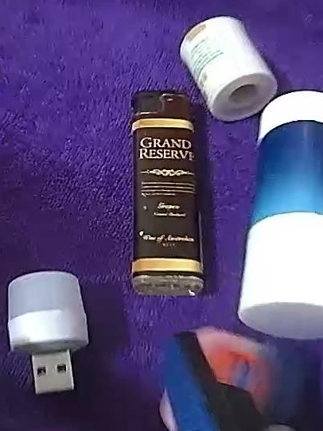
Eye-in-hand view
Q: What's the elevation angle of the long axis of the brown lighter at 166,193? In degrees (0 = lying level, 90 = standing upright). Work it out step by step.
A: Ends: upper 160,91; lower 169,296
Axis, lower to upper (right, down, forward): [-0.03, -0.89, 0.45]
Up: [0.04, -0.44, -0.90]
Result: 1 deg
